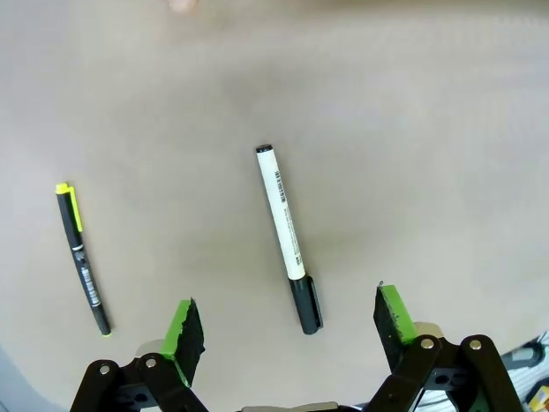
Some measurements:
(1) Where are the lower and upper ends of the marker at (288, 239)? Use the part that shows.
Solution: (313, 333) and (262, 145)
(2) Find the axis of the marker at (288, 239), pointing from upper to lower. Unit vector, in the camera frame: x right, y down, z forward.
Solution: [0.26, 0.93, 0.25]
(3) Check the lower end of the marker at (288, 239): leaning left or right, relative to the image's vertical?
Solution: Right
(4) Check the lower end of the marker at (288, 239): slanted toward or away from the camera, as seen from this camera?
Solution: Away
